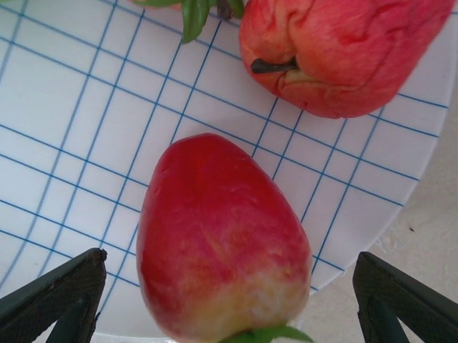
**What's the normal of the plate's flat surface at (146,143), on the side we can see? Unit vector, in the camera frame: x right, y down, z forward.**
[-0.01, 0.07, -1.00]

